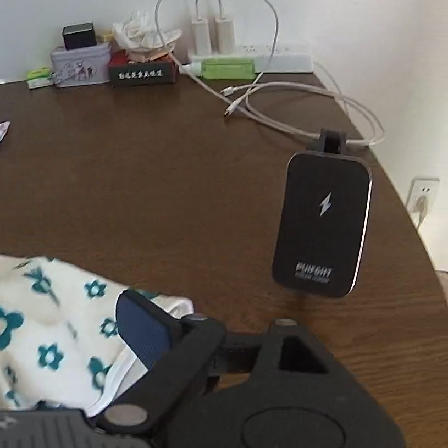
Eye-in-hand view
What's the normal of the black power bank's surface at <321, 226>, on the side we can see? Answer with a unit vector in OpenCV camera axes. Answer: x=-0.29, y=0.02, z=-0.96
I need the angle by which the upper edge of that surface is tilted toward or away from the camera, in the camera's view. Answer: Toward the camera by 2 degrees
